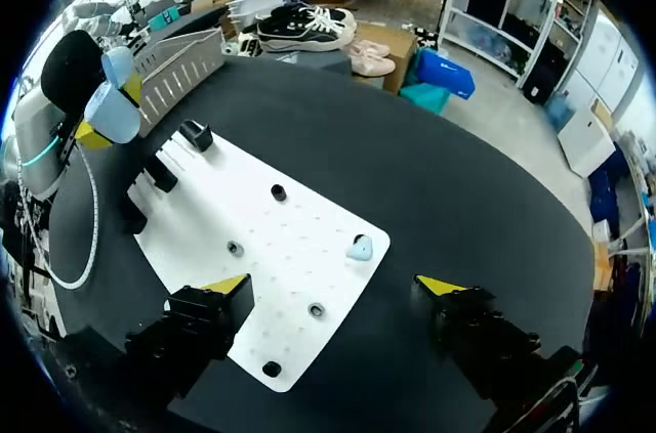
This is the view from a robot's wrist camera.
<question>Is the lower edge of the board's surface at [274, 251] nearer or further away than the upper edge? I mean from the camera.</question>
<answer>nearer</answer>
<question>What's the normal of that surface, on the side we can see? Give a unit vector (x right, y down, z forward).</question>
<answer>[-0.04, -0.37, -0.93]</answer>
